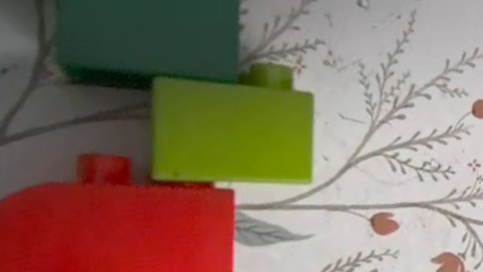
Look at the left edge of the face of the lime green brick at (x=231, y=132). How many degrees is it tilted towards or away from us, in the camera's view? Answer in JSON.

{"direction": "towards", "degrees": 8}

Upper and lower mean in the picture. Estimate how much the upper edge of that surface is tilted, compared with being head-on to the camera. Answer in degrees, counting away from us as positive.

3

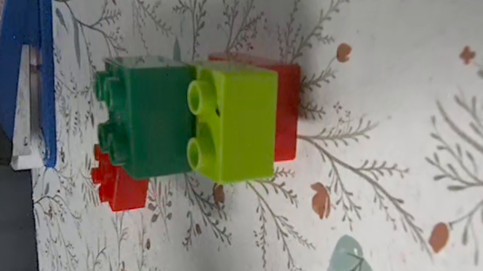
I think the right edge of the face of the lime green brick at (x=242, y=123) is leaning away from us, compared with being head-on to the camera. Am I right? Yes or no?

Yes.

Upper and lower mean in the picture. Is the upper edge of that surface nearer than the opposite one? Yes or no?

Yes.

